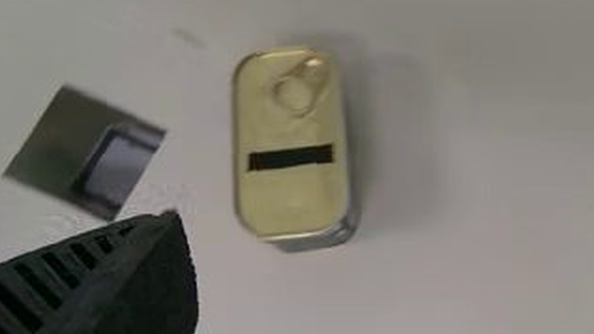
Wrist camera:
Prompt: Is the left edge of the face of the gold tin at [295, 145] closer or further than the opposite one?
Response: further

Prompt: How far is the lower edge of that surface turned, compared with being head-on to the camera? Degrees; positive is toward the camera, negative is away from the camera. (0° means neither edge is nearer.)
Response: 19

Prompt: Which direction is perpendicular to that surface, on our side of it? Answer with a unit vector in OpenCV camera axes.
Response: [-0.21, -0.29, -0.93]

